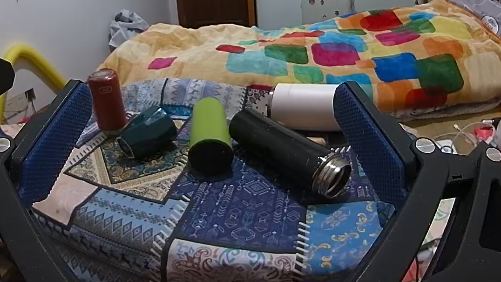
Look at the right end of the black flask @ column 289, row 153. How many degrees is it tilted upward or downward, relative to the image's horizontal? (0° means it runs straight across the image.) Down by 35°
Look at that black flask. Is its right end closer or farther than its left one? Closer
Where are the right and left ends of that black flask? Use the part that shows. column 343, row 189 and column 235, row 114
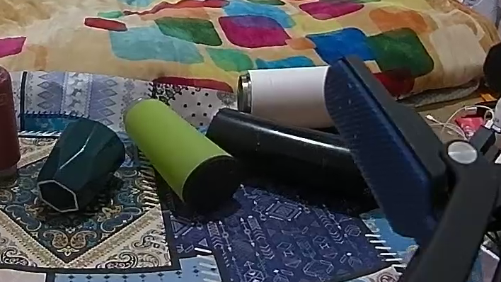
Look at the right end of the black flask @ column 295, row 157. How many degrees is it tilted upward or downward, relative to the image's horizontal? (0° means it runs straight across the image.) Down by 23°
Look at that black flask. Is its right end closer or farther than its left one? Closer
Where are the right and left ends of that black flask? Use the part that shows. column 378, row 189 and column 212, row 120
